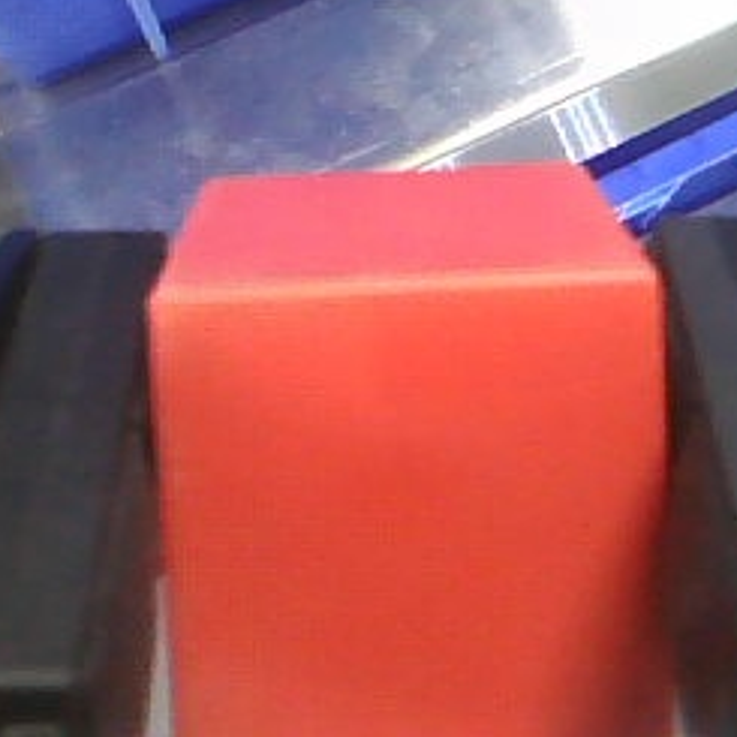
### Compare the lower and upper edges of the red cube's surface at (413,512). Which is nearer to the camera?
Upper

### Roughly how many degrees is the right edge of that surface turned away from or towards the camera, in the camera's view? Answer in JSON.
{"direction": "away", "degrees": 6}

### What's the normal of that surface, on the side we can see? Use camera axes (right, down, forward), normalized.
(0.06, 0.40, -0.92)

